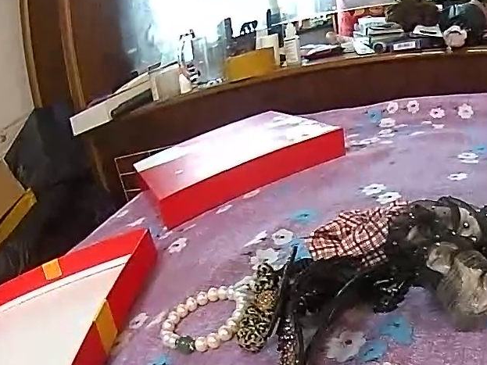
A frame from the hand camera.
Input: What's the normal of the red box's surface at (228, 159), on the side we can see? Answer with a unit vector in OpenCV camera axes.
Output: [-0.24, -0.91, -0.33]
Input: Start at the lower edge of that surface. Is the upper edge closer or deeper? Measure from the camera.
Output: Deeper
